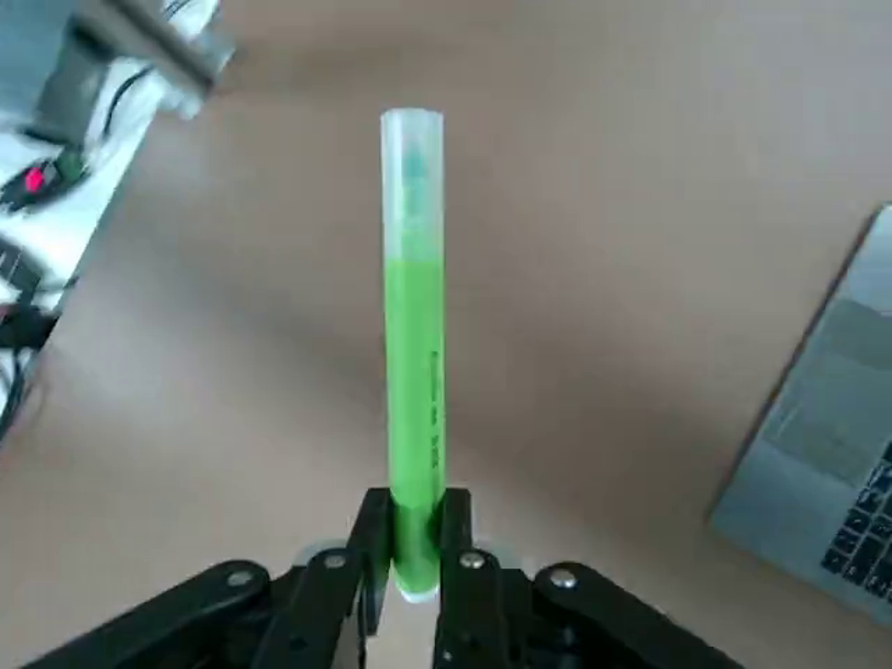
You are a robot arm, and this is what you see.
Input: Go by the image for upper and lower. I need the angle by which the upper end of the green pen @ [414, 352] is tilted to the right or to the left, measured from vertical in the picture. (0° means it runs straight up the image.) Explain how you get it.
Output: Ends: upper [412, 109]; lower [417, 600]
Result: 1 degree left
